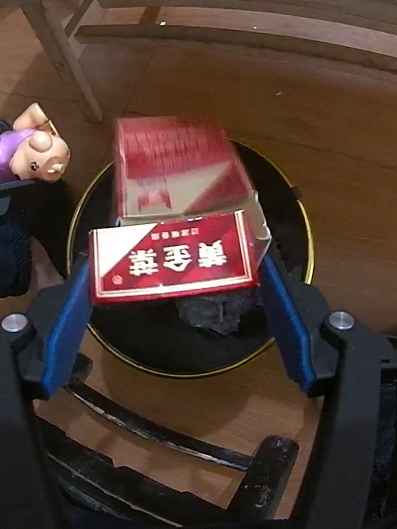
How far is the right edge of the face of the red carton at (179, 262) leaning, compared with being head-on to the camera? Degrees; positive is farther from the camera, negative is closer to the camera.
-5
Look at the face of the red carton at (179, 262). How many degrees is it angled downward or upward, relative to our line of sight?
13 deg up
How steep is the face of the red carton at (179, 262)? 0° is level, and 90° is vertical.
13 deg
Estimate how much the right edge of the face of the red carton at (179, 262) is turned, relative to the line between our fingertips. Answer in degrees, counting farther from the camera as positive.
-5
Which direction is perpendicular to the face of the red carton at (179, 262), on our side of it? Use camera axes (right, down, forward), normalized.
(-0.03, -0.21, -0.98)
